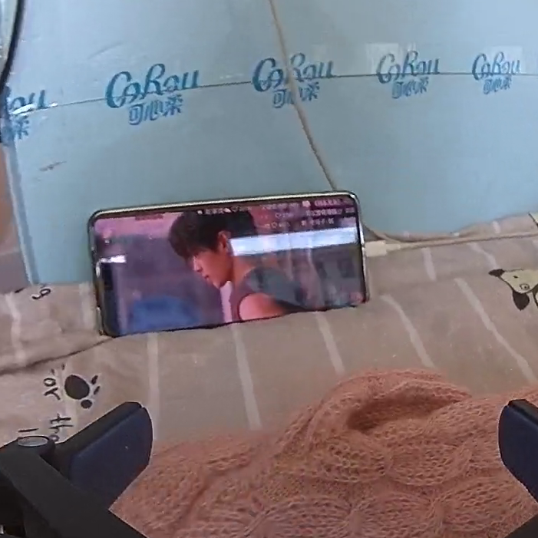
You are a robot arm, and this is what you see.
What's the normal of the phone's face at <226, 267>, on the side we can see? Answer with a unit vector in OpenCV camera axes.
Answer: (0.23, -0.08, -0.97)
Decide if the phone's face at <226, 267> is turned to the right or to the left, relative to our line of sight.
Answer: to the right
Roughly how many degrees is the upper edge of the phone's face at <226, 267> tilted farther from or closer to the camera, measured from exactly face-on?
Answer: 5° farther from the camera
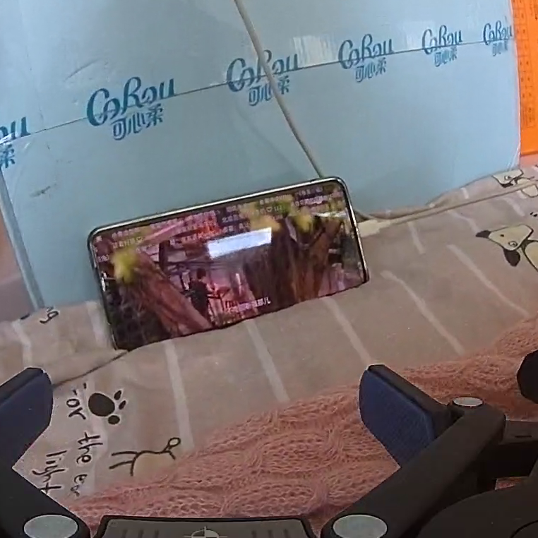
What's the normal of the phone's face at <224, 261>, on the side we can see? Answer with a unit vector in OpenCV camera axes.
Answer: (0.29, -0.09, -0.95)
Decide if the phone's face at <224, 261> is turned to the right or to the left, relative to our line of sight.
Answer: to the right
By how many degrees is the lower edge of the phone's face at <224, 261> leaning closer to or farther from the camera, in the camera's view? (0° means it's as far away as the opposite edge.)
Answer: 6° closer to the camera
